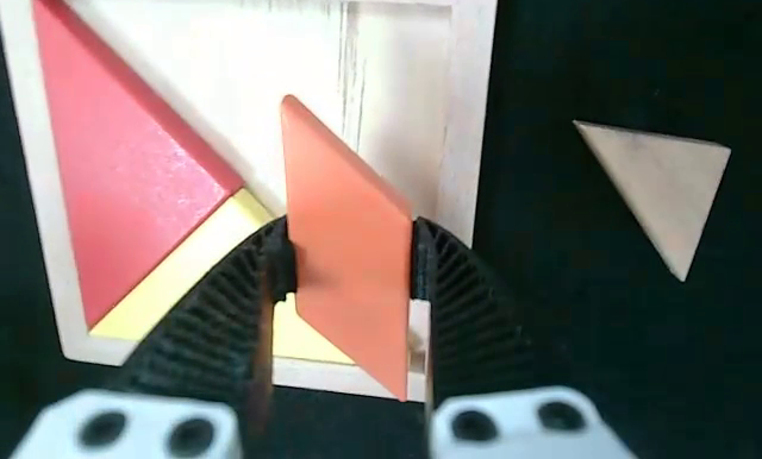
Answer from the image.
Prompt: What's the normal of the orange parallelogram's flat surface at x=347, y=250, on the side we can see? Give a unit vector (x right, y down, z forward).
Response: x=-0.25, y=0.47, z=-0.85

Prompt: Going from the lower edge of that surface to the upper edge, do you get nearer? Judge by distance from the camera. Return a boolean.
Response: True

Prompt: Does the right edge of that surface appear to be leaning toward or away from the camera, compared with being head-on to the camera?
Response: Toward.

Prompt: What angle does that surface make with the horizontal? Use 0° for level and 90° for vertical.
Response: 11 deg.

